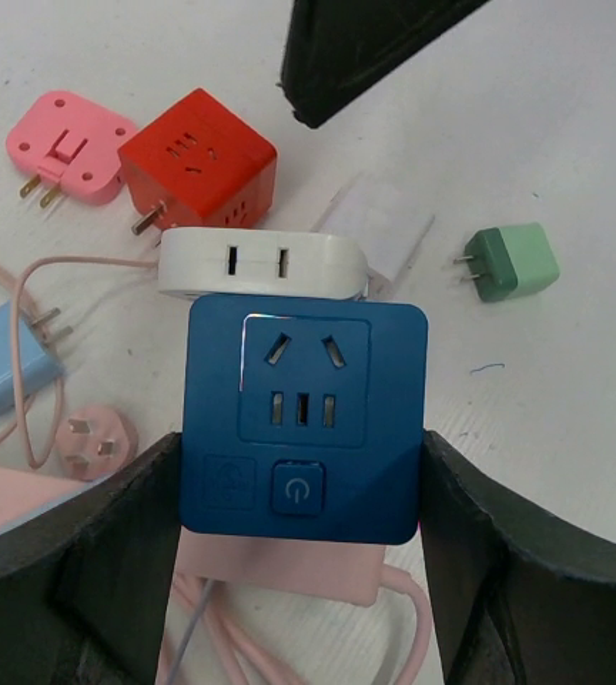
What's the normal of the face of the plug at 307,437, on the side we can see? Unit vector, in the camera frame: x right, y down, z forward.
[-0.10, -0.11, -0.99]
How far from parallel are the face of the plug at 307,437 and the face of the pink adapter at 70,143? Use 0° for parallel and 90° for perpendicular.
17 degrees
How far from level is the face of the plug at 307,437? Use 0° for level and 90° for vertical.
18 degrees
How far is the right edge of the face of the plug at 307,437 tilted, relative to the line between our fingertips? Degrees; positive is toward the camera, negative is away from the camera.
4
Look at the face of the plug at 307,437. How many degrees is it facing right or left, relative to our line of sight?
left by 6 degrees
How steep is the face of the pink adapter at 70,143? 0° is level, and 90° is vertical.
1 degree
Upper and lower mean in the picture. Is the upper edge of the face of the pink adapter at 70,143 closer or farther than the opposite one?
farther
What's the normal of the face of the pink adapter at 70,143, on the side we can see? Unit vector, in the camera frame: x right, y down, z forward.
[0.12, -0.30, -0.95]
